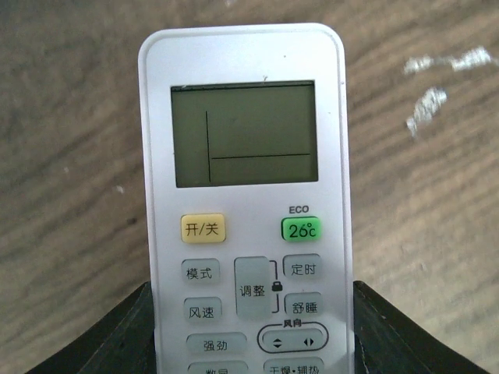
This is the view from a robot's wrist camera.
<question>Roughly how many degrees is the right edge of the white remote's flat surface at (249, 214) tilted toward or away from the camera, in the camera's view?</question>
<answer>0°</answer>
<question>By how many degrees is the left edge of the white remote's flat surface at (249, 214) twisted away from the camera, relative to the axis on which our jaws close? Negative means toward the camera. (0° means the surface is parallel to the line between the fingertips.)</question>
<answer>-1</answer>
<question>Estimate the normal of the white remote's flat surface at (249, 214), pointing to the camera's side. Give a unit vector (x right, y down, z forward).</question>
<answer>x=0.00, y=0.03, z=-1.00</answer>
